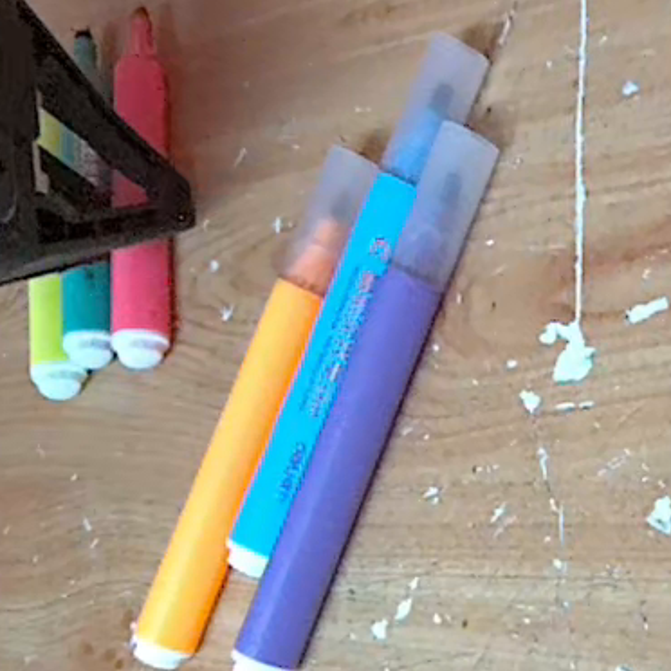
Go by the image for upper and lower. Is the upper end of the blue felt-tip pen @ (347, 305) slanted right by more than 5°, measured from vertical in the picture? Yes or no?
Yes
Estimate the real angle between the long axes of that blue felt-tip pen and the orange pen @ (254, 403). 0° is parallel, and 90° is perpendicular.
2°
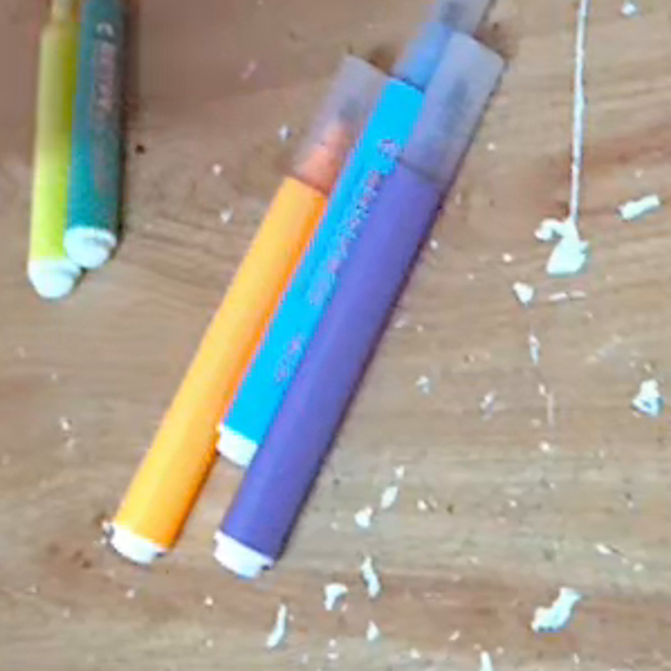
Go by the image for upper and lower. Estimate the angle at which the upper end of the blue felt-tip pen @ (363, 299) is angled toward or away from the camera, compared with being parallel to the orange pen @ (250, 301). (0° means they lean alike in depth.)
Away from the camera by 1°
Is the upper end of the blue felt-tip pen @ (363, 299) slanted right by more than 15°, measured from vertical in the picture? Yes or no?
Yes
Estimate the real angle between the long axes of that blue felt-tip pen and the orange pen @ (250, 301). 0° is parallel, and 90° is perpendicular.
1°
